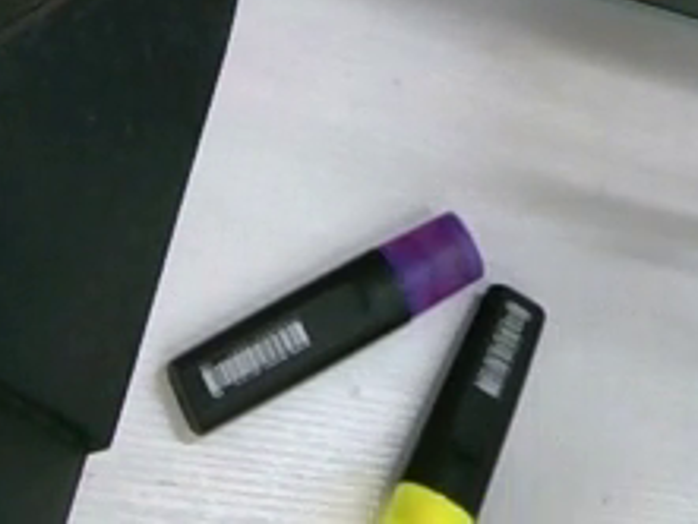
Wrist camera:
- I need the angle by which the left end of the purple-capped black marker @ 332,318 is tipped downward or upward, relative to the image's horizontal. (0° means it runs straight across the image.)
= 28° down
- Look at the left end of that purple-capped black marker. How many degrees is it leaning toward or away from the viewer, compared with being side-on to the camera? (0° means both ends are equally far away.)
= 22° toward
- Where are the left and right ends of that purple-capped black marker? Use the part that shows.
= 178,401 and 473,241
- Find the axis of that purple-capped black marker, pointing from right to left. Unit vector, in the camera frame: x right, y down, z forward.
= (-0.83, 0.39, -0.40)
